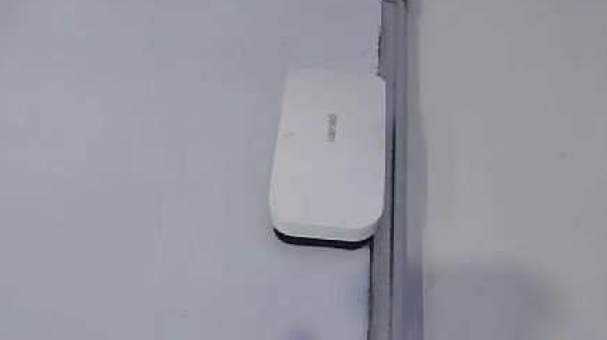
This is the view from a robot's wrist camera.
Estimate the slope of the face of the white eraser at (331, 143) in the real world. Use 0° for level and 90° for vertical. 3°
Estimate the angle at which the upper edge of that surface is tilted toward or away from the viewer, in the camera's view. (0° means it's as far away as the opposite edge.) Away from the viewer by 50°
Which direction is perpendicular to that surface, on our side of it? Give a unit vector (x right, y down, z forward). [0.09, -0.74, -0.66]
